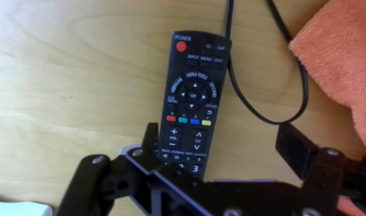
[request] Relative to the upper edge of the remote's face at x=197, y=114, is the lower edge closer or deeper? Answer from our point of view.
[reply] deeper
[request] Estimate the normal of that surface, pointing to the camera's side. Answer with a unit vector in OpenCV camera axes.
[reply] x=0.06, y=0.27, z=-0.96
